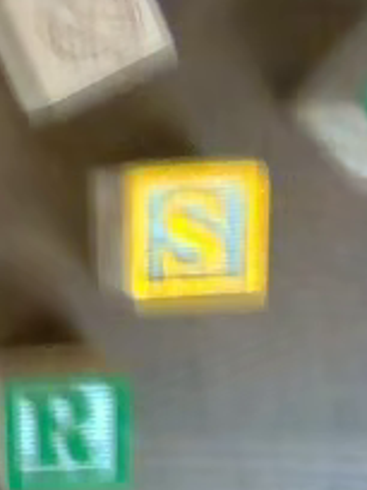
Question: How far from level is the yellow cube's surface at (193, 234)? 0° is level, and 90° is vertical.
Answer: 0°

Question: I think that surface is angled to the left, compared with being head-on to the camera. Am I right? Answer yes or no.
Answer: No

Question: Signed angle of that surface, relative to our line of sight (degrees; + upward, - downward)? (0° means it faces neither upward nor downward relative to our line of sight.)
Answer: -6

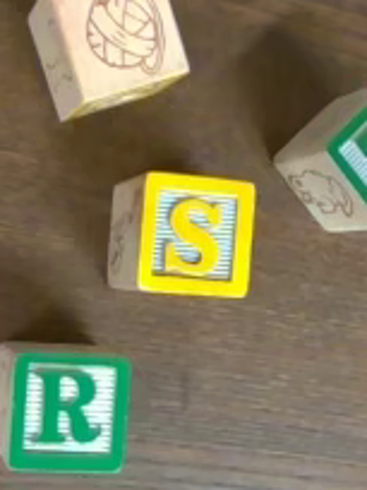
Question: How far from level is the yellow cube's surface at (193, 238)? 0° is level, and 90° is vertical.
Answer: 1°

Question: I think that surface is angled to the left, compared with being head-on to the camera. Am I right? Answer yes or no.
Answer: No

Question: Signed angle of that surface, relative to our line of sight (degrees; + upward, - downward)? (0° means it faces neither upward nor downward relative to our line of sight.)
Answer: 2

